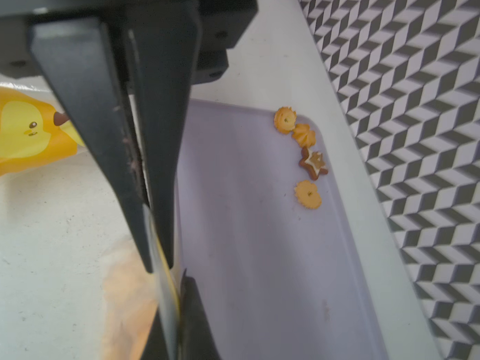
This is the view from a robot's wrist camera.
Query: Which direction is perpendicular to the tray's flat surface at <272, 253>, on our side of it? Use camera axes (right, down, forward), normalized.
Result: (0.60, -0.32, -0.73)
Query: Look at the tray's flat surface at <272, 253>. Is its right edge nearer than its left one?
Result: Nope.
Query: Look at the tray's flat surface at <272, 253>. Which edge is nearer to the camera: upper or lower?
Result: Lower.
